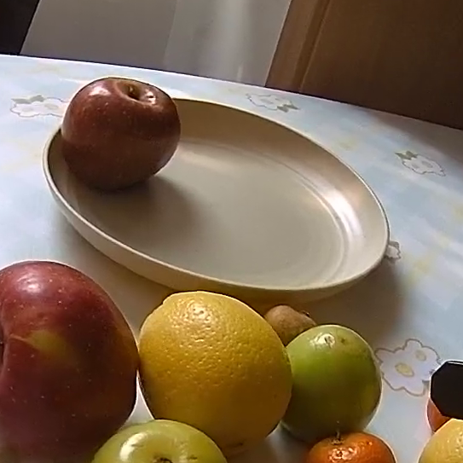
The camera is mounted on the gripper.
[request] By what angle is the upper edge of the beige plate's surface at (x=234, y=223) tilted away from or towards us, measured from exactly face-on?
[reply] 55° away
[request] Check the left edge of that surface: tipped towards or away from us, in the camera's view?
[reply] towards
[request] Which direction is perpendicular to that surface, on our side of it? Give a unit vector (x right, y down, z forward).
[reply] [0.26, -0.79, -0.56]
